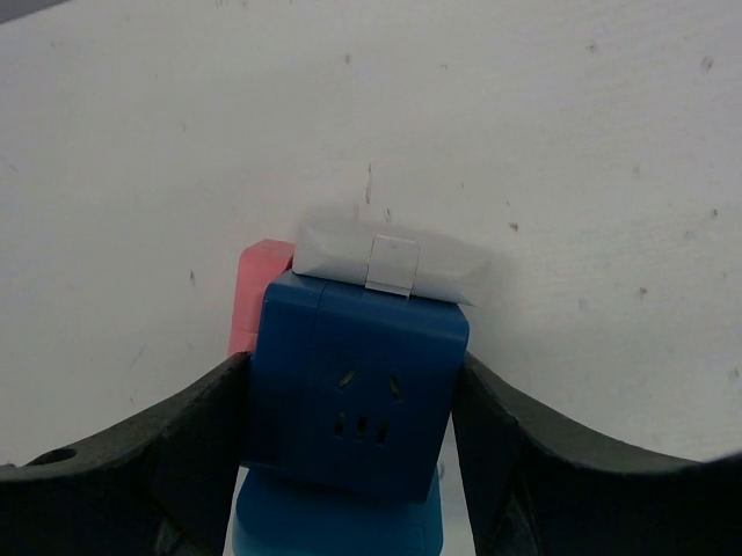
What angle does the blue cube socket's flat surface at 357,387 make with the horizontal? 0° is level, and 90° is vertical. 13°.
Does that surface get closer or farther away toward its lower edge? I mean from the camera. Farther away.
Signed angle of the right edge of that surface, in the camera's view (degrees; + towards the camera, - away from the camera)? 4
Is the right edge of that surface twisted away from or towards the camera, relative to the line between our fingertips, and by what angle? Towards by 2°.
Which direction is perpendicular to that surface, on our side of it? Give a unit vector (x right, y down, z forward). x=-0.04, y=0.13, z=-0.99
